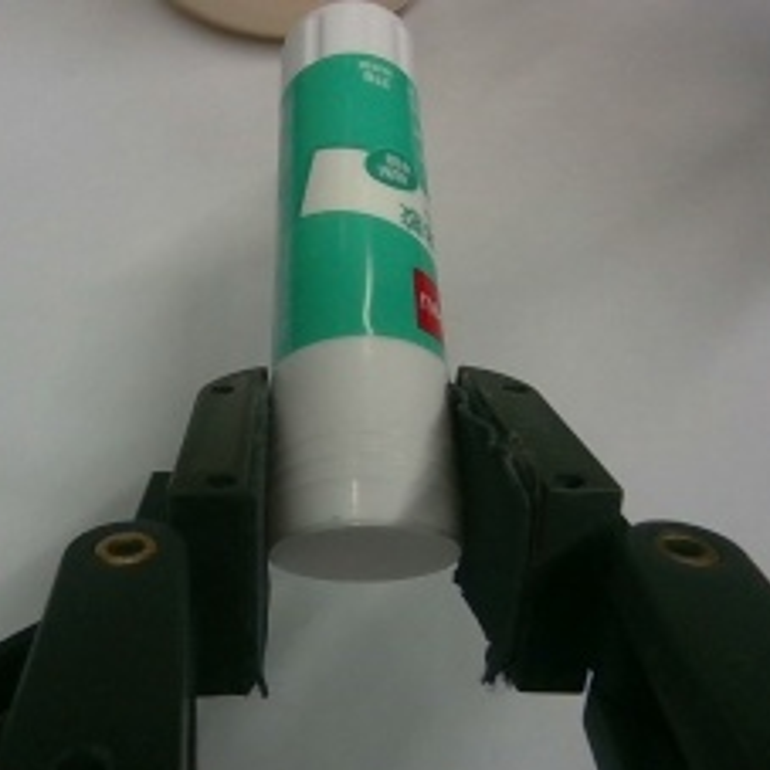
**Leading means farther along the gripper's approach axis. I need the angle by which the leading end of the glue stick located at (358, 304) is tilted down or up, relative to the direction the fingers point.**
Up by 48°

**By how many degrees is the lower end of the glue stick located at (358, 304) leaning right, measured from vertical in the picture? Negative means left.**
2

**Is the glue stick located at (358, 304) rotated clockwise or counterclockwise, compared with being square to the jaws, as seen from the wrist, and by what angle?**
0°

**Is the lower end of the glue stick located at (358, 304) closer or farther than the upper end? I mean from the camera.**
Closer

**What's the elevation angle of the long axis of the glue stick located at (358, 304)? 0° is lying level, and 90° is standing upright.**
4°

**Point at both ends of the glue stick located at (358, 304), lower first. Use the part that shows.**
(368, 578) and (346, 3)

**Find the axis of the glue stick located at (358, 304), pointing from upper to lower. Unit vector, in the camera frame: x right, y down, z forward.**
x=0.05, y=0.90, z=-0.44

